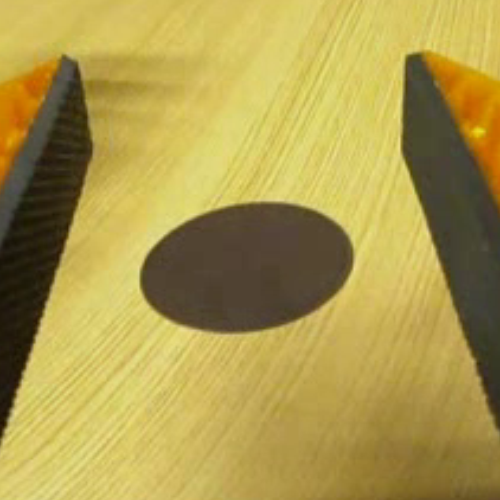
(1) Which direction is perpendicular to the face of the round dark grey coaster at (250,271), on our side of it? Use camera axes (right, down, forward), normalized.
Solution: [-0.27, -0.60, -0.76]
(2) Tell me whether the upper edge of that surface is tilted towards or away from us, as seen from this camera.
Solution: Away from us
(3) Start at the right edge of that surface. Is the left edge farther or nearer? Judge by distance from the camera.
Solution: Farther
